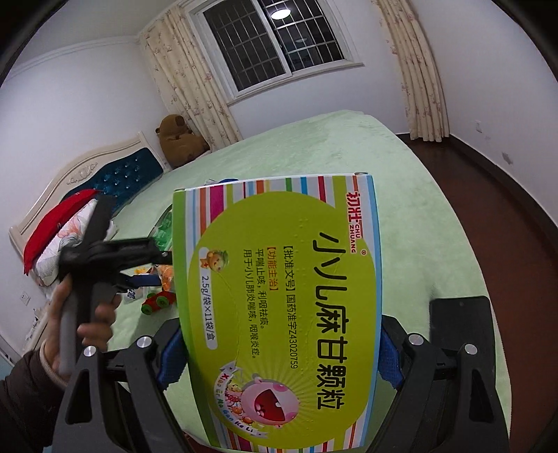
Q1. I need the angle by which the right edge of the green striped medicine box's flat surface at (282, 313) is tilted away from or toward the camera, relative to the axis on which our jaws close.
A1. 5 deg toward the camera

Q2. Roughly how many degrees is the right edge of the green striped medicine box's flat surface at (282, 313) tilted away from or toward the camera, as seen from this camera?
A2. 4 deg toward the camera

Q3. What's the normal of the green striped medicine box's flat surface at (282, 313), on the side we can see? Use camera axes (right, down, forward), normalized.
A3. x=-0.09, y=-0.13, z=-0.99

